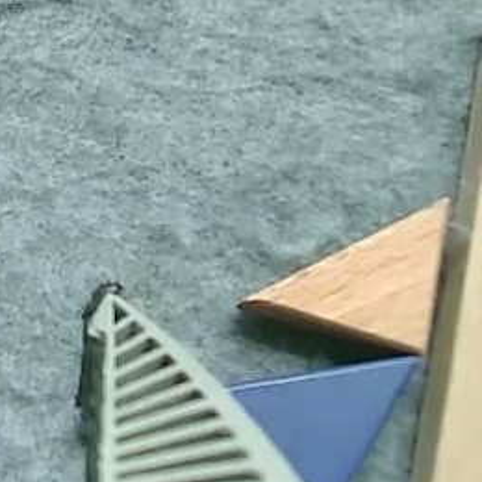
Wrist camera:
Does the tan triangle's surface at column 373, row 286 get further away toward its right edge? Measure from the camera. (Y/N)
Y
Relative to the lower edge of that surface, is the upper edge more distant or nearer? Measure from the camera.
More distant
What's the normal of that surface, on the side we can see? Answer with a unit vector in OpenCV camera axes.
x=0.28, y=-0.34, z=-0.90
